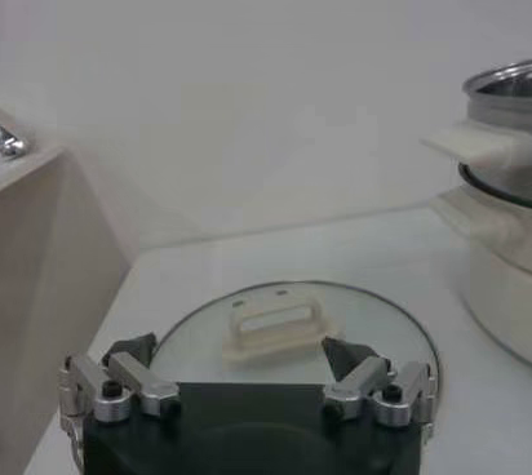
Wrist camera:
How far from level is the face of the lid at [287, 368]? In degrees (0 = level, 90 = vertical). 1 deg
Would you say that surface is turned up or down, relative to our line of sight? up
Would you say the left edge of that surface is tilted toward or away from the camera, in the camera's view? away from the camera
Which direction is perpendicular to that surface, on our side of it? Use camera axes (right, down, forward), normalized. (-0.14, -0.88, -0.45)
